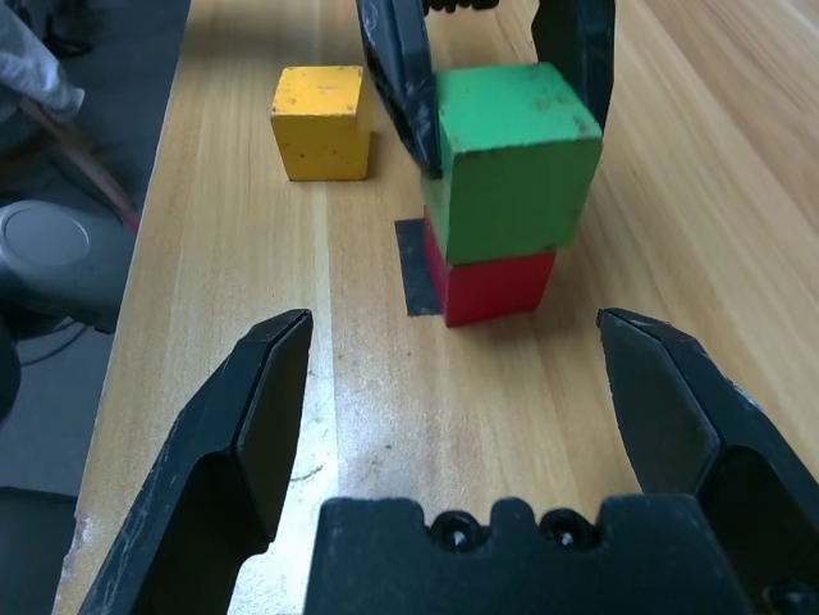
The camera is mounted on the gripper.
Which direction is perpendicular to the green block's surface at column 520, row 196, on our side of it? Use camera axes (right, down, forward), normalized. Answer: (0.12, 0.79, -0.60)
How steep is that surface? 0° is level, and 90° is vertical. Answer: 86°
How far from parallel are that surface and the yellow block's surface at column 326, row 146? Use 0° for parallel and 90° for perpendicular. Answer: 6°
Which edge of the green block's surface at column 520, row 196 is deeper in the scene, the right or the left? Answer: right
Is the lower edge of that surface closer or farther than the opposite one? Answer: farther
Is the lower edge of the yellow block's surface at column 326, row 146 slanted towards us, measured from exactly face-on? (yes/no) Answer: no
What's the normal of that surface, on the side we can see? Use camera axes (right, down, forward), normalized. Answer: (0.01, 0.80, -0.61)
